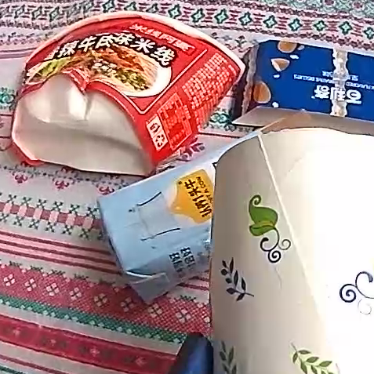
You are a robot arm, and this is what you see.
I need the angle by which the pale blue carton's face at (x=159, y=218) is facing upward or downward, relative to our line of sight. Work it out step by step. Normal (right, down, forward): [-0.15, -0.63, -0.76]
Result: 36 degrees up
